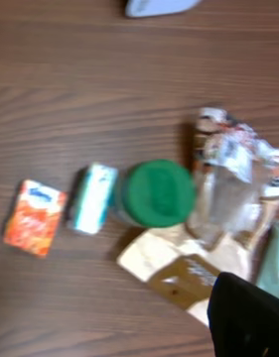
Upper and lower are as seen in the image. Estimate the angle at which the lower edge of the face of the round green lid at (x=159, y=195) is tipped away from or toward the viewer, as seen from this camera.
toward by 3 degrees

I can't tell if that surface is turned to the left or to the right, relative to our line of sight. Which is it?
right

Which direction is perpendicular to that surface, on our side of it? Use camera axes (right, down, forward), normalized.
(0.37, -0.09, -0.92)

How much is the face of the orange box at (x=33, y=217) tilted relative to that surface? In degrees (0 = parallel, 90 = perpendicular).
3 degrees

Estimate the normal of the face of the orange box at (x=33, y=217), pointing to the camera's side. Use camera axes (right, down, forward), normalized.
(0.43, -0.10, -0.90)

